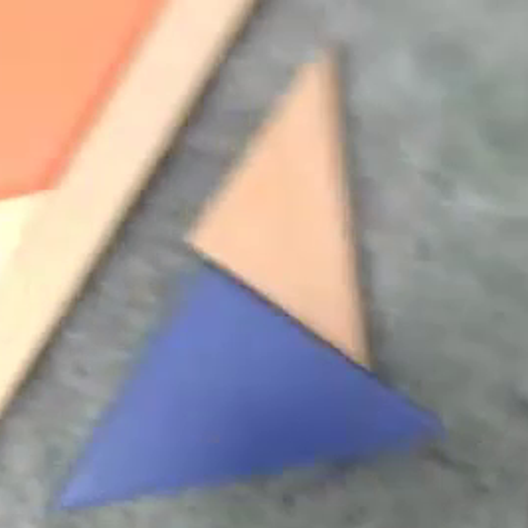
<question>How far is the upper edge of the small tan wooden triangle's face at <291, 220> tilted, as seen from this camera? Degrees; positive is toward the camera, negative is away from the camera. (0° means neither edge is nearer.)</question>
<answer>0</answer>
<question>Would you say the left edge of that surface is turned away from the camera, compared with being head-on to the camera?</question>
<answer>no</answer>
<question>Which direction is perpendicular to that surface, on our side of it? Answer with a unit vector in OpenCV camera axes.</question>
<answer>[0.12, 0.05, -0.99]</answer>
